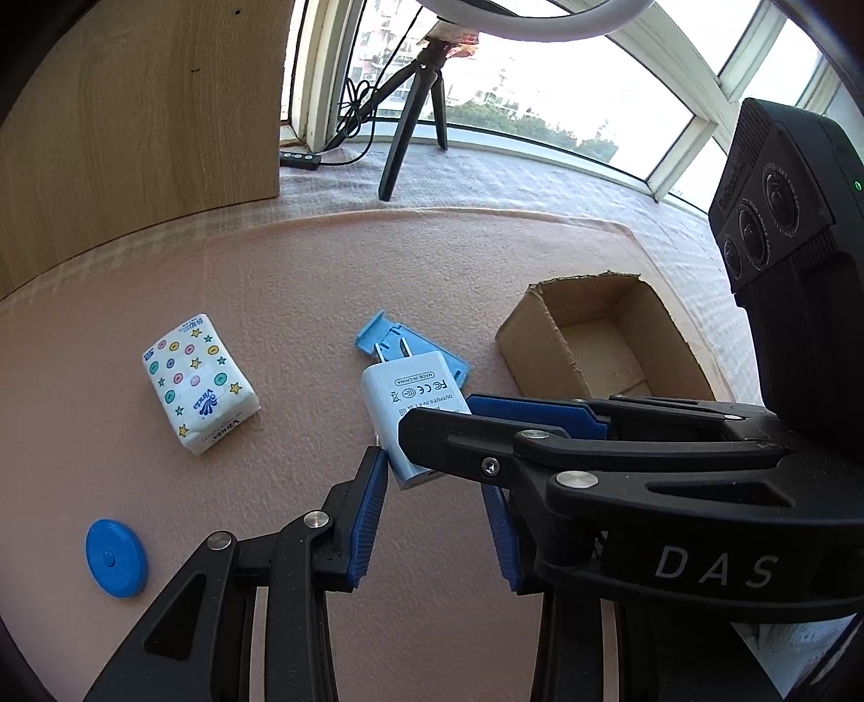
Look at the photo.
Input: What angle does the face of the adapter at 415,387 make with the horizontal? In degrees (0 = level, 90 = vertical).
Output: 3 degrees
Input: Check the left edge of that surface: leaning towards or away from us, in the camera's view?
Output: towards
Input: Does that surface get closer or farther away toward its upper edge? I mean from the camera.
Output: farther away
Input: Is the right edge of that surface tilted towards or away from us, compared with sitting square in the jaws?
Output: away
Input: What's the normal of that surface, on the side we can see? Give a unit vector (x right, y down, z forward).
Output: x=0.23, y=-0.48, z=-0.85
